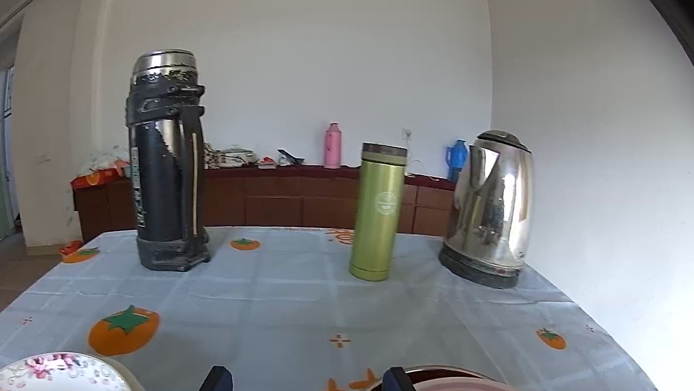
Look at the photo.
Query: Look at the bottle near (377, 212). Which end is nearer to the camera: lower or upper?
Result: upper
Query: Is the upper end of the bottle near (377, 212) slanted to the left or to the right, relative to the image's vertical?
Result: right
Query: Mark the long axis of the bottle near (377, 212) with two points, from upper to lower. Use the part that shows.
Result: (385, 145) and (366, 280)
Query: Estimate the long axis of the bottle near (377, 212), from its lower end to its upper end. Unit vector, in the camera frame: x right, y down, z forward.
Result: x=0.12, y=-0.98, z=-0.14
